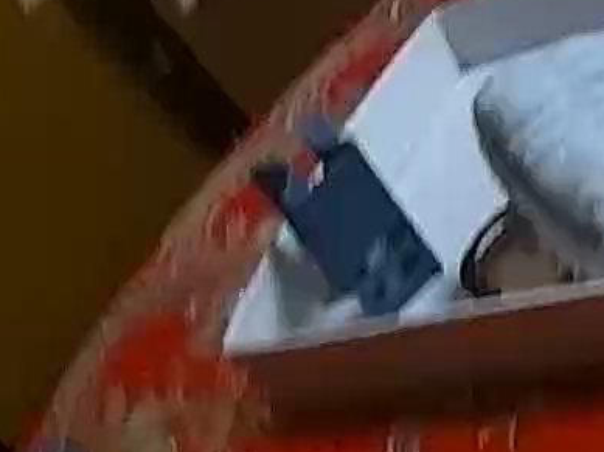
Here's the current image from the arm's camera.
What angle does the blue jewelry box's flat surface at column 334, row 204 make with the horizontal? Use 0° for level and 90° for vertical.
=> 88°.
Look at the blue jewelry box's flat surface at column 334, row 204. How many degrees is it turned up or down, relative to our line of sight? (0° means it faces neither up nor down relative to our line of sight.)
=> 21° down.
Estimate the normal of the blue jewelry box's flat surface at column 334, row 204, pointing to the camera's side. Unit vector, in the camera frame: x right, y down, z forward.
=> [0.13, 0.37, -0.92]
